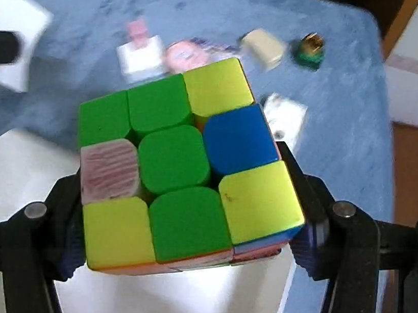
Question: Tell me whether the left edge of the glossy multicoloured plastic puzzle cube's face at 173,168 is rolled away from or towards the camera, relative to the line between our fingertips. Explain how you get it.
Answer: Normal (right, down, forward): x=-0.13, y=-0.35, z=-0.93
Line between the fingertips: x=1.00, y=-0.01, z=0.06
Result: Away from the camera

